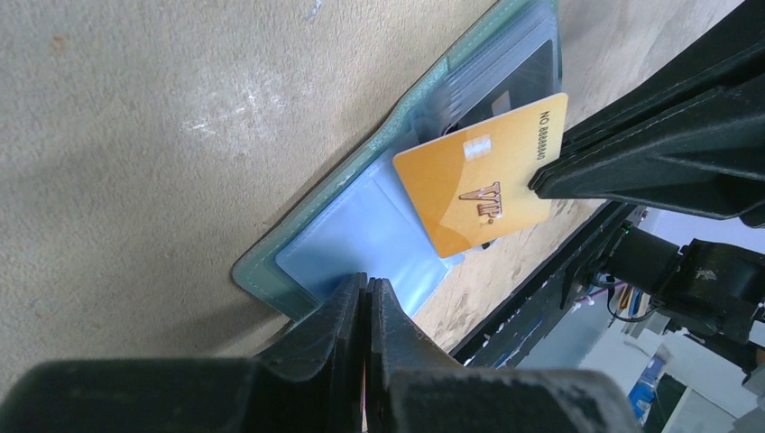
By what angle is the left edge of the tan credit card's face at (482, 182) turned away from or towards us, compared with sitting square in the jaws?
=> Towards us by 10°
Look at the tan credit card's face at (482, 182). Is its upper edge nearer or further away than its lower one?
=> Nearer
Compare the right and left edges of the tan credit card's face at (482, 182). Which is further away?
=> The right edge
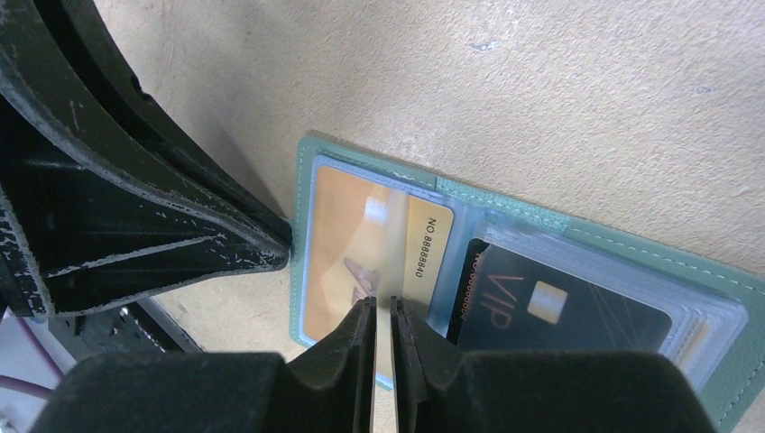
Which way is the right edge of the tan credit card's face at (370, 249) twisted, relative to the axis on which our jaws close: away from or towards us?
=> Towards us
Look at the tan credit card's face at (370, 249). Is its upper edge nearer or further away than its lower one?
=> Nearer
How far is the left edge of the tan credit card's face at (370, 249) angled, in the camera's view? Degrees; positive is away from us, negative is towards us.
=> 34
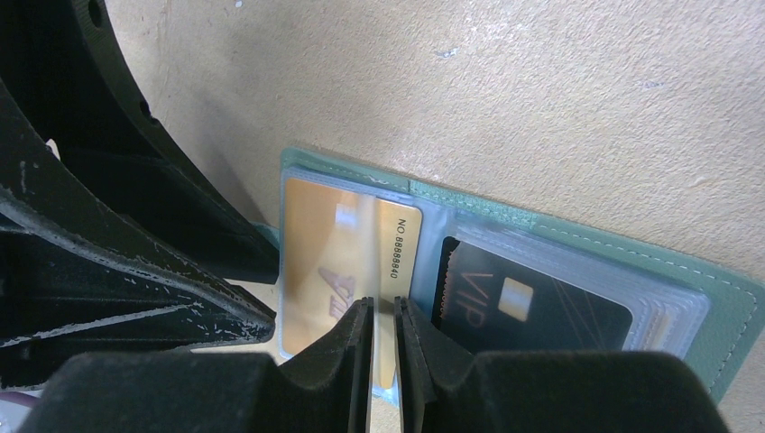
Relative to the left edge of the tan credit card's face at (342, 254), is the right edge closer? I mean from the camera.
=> Yes
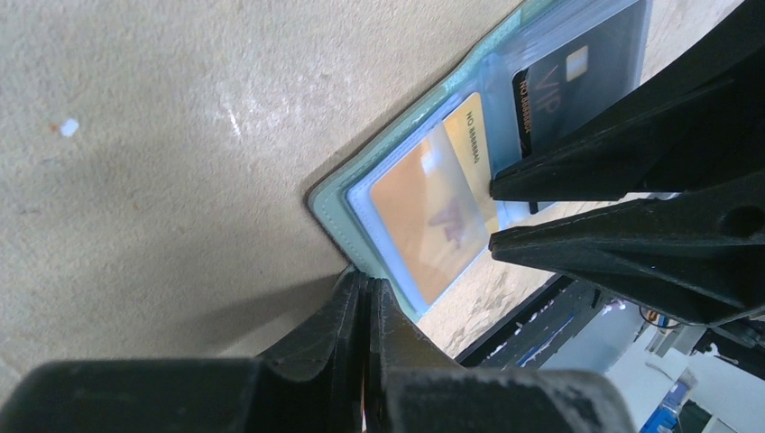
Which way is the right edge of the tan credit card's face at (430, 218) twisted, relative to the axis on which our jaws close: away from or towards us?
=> Away from us
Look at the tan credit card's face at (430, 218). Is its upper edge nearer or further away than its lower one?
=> Nearer
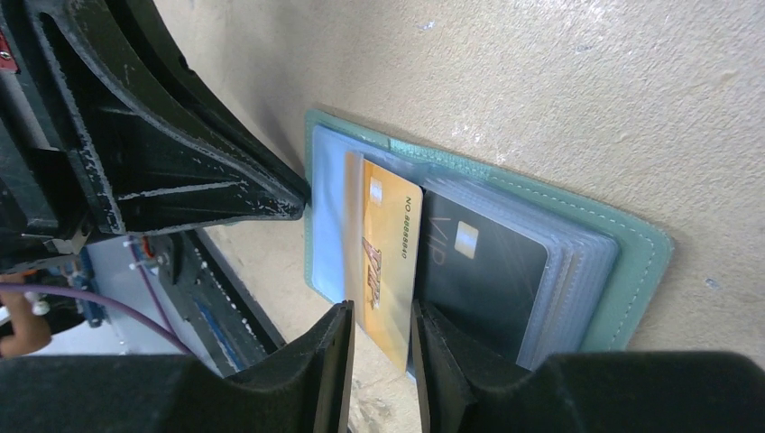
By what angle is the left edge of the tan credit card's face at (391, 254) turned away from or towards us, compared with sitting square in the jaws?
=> Away from us by 52°
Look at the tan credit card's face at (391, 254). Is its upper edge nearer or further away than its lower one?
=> Nearer
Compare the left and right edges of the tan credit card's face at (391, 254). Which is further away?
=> The left edge
